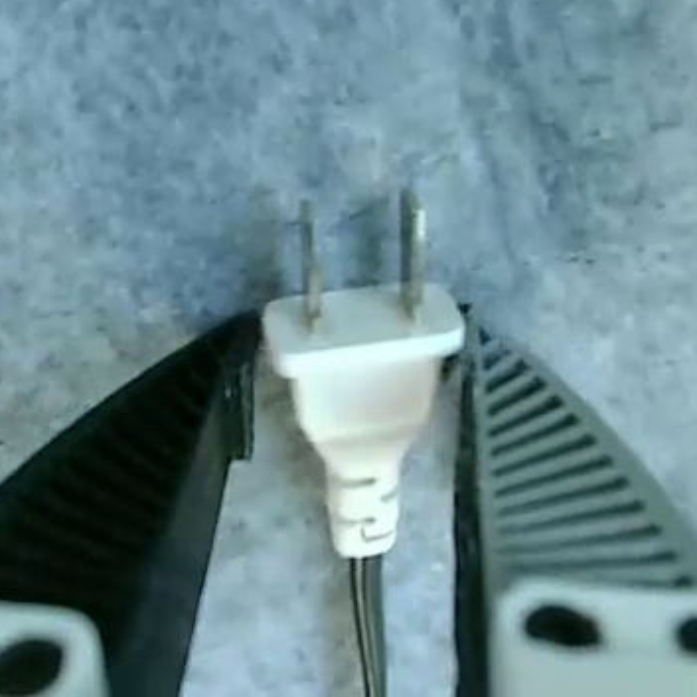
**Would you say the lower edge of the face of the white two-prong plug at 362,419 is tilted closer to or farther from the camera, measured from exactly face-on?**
farther

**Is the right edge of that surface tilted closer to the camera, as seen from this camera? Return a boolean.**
false

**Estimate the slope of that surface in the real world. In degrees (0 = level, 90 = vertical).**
7°

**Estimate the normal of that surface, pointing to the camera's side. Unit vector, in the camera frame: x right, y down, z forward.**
x=0.14, y=0.60, z=-0.79

